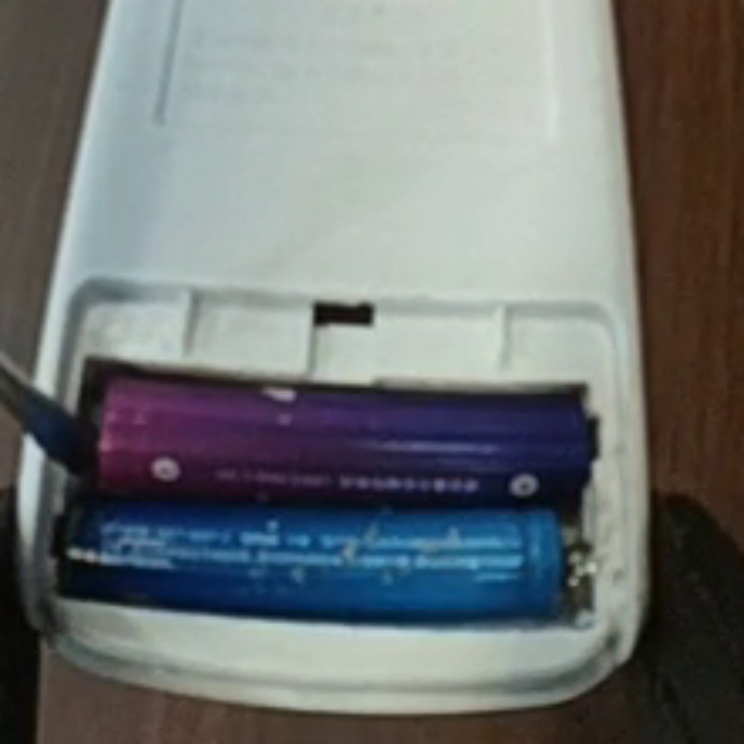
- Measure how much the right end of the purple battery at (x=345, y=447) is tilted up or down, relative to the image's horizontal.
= down by 2 deg
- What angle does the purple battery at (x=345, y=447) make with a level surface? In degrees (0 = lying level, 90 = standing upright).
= 44 deg
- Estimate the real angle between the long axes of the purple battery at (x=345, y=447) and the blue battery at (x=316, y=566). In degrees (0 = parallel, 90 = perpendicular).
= 2 deg
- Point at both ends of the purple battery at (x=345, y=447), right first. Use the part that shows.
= (x=594, y=450) and (x=98, y=429)
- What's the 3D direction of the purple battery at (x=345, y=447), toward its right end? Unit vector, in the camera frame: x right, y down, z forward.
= [1.00, 0.04, 0.01]
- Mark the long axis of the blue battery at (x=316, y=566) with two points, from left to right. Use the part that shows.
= (x=65, y=551) and (x=567, y=562)
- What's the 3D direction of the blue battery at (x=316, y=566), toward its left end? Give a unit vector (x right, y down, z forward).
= [-1.00, -0.01, -0.02]
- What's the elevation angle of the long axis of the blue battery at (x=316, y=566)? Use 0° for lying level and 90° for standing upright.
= 44 deg
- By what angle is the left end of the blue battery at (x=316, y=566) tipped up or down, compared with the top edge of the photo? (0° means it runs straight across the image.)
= up by 1 deg
